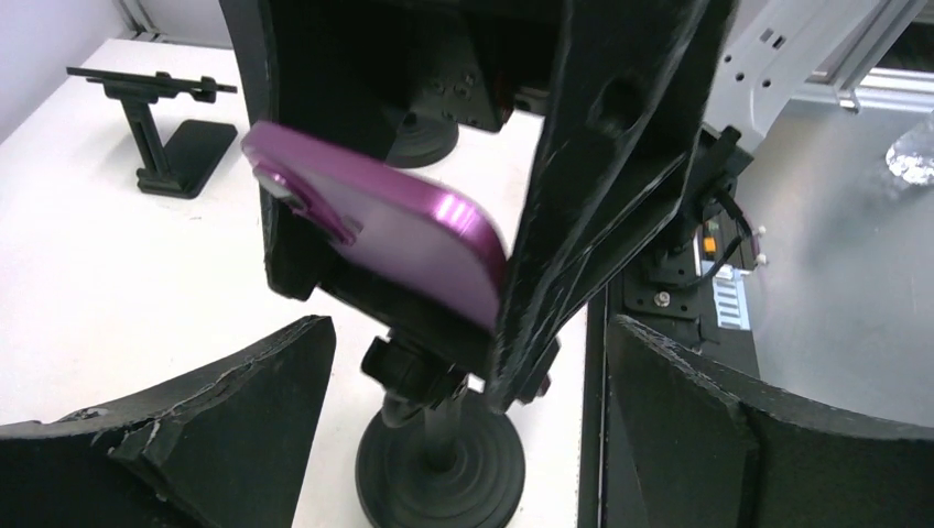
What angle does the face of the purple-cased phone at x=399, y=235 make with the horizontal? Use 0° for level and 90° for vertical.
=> 82°.
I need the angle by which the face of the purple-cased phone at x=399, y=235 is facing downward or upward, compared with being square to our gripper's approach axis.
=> 16° down.
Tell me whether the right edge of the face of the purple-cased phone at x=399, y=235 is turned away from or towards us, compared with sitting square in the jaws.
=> Towards.
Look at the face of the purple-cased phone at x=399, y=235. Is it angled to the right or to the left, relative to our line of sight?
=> Left.
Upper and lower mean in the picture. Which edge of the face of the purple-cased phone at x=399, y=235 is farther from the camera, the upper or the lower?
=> Lower.
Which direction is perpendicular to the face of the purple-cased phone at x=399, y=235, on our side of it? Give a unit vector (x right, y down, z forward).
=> (-0.49, 0.80, -0.36)
